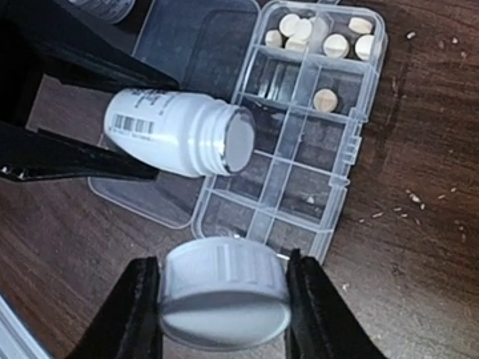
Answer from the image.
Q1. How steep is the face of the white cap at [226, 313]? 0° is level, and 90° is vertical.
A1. 54 degrees.

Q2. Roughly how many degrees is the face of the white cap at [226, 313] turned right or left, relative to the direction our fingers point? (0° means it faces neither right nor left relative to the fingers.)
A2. 1 degree right.

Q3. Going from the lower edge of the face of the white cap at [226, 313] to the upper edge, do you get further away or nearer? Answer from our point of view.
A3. Nearer.

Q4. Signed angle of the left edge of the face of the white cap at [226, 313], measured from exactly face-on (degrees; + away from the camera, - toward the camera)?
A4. -3

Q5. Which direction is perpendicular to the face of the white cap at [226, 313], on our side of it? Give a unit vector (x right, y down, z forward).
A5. (0.06, 0.61, -0.79)

